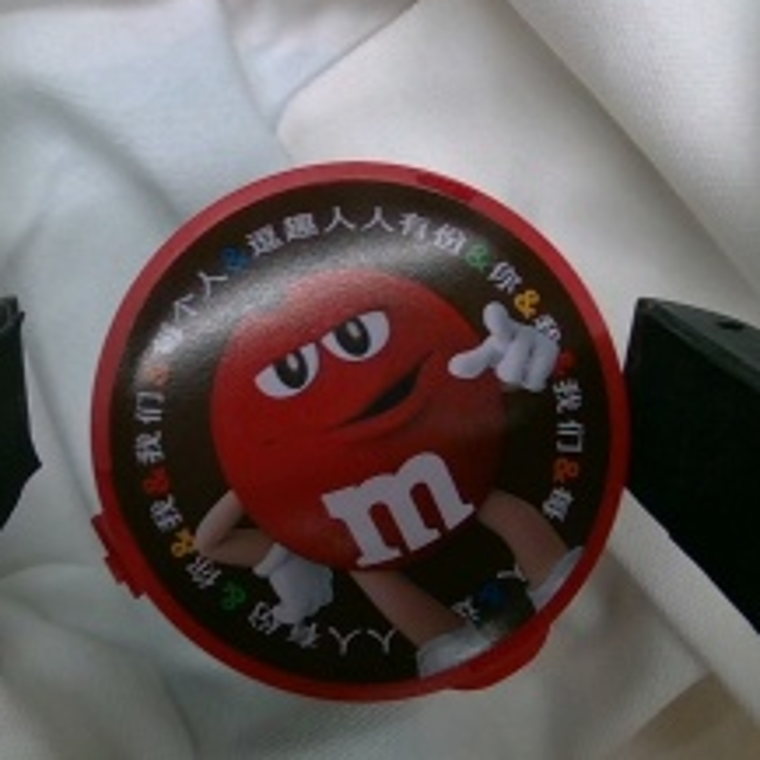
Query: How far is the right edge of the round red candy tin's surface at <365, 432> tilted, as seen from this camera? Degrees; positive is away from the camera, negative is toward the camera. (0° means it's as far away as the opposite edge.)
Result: 7
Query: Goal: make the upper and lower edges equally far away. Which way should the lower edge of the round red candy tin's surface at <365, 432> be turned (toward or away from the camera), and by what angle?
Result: Turn it toward the camera by 5°.
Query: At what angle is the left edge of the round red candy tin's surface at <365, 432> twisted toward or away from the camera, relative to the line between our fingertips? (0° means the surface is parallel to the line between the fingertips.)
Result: 0°.
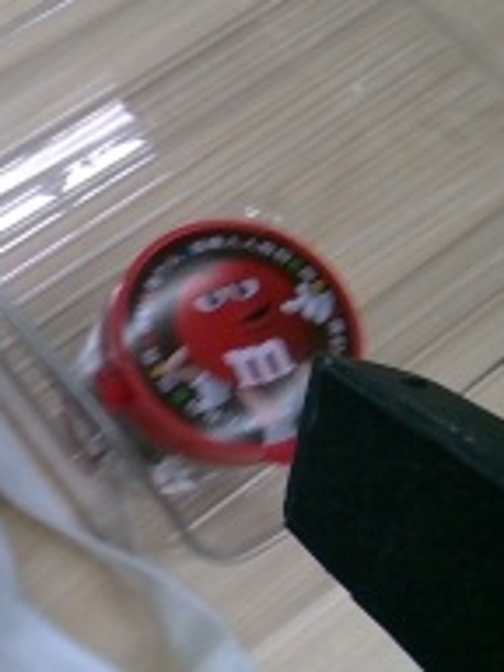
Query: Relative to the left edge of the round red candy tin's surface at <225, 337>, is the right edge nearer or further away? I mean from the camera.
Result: Further away.
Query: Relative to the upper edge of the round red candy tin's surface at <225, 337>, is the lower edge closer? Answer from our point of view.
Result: Yes.
